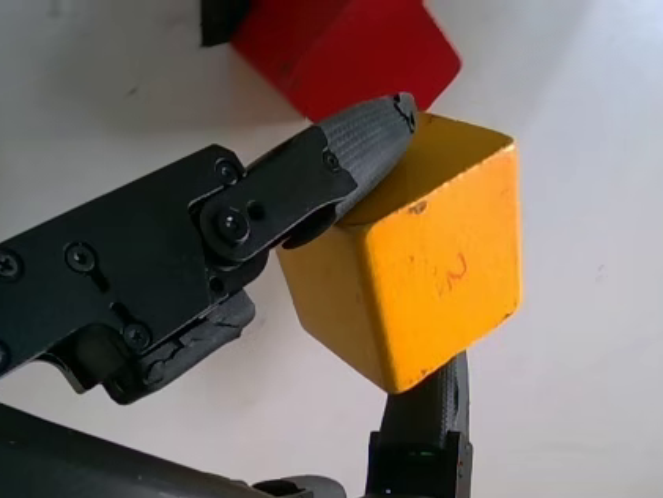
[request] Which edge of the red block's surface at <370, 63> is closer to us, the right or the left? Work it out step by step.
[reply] Normal (right, down, forward): (0.42, 0.62, -0.67)
Result: left
